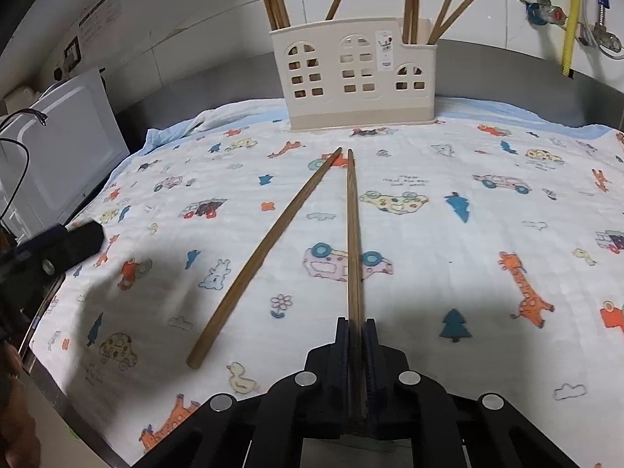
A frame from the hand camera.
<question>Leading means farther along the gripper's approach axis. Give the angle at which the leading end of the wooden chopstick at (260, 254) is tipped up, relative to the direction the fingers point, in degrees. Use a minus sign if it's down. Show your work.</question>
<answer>Ends: upper (340, 147); lower (191, 367)
Axis, lower to upper (right, down, forward): x=0.41, y=-0.68, z=0.61
Fingers: x=0.14, y=-0.17, z=0.98
Result: 36</answer>
